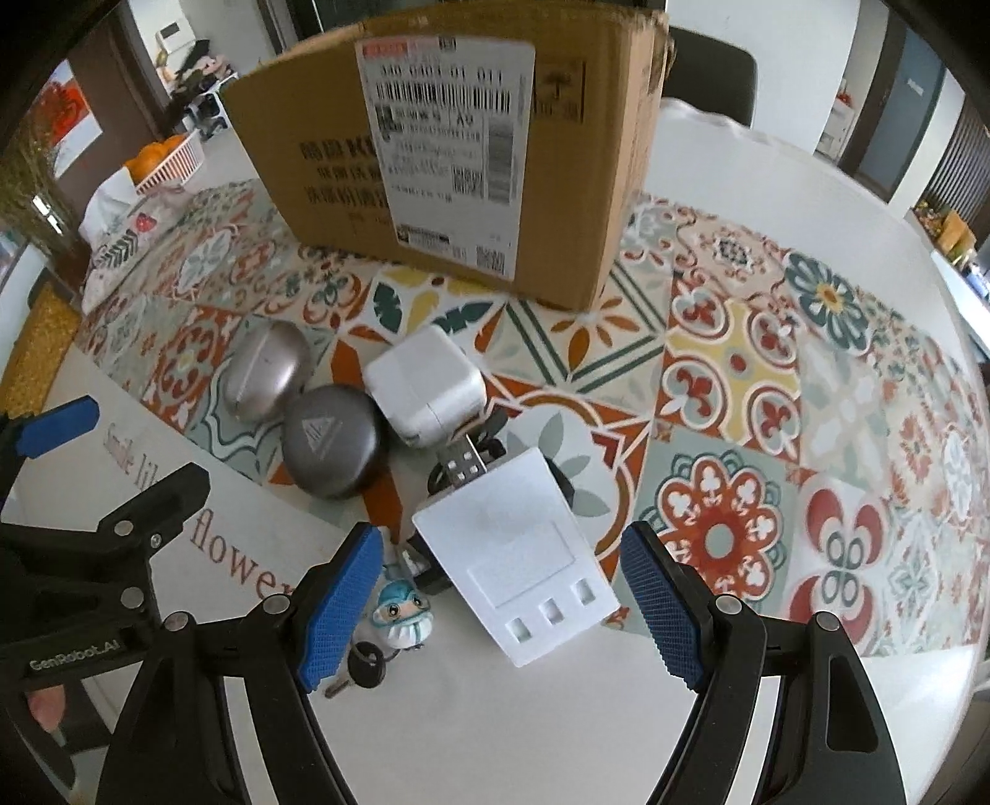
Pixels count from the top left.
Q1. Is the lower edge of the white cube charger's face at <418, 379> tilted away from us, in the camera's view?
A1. nope

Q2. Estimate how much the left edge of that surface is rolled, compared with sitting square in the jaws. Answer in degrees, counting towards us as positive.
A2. -5

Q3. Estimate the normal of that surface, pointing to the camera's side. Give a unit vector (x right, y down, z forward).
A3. [-0.10, -0.44, -0.89]

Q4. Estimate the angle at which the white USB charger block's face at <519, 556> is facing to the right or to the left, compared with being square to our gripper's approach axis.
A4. 9 deg right

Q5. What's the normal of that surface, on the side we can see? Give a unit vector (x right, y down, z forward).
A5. [0.14, -0.02, -0.99]

